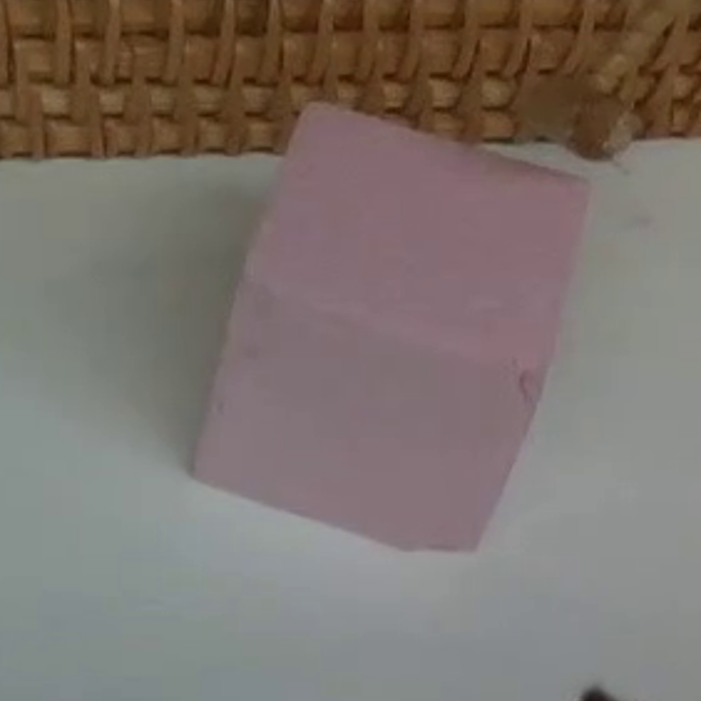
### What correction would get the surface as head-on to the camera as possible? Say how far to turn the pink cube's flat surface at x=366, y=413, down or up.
turn it up by 44 degrees

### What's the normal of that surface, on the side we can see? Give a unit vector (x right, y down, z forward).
[-0.18, 0.66, -0.73]

